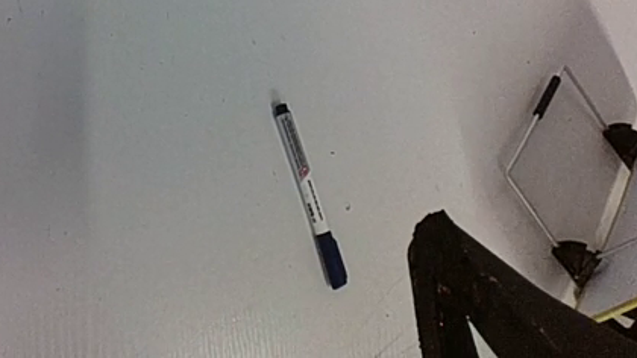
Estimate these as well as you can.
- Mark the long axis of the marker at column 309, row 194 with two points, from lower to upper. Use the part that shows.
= column 340, row 287 and column 277, row 102
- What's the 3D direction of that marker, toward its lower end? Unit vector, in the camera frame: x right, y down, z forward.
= (0.33, 0.94, -0.02)
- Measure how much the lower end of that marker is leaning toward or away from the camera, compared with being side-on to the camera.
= 0°
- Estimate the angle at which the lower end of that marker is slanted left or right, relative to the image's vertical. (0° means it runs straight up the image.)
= right by 19°
